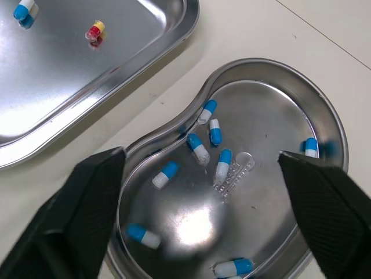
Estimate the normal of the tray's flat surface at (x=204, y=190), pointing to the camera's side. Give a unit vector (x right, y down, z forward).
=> (0.21, -0.31, -0.93)
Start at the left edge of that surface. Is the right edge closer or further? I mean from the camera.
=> Further
